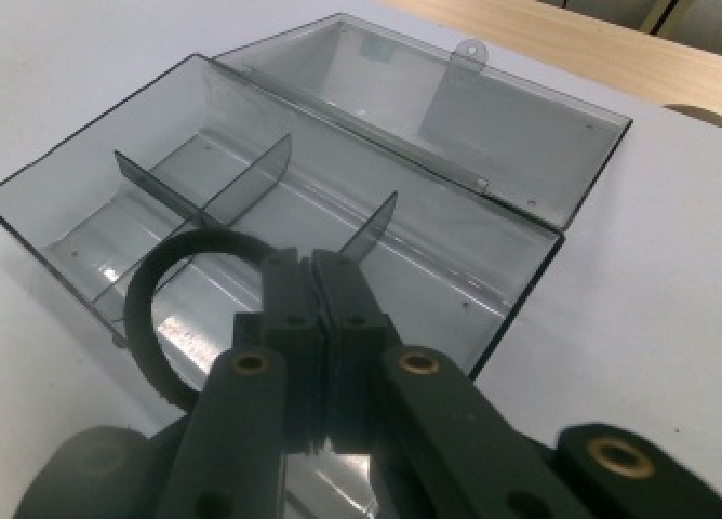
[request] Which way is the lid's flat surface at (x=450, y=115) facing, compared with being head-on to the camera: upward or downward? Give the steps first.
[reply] Normal (right, down, forward): x=0.08, y=-0.54, z=-0.84
Result: up
